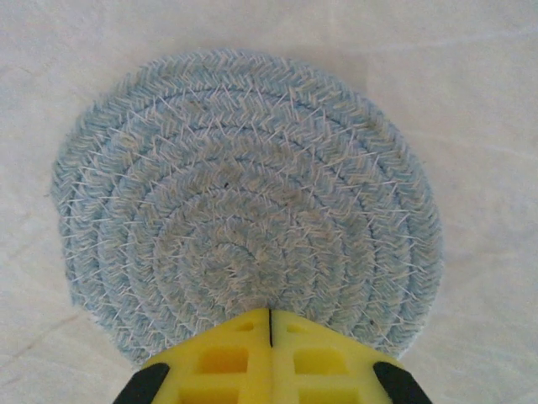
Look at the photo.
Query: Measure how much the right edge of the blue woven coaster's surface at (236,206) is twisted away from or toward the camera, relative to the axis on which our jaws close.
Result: Toward by 5 degrees.
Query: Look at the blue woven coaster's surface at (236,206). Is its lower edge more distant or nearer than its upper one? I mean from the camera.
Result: More distant.
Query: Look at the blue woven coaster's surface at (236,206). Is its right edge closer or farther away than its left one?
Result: Closer.
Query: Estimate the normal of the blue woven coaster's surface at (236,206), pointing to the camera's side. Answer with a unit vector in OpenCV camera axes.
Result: x=-0.09, y=0.29, z=-0.95
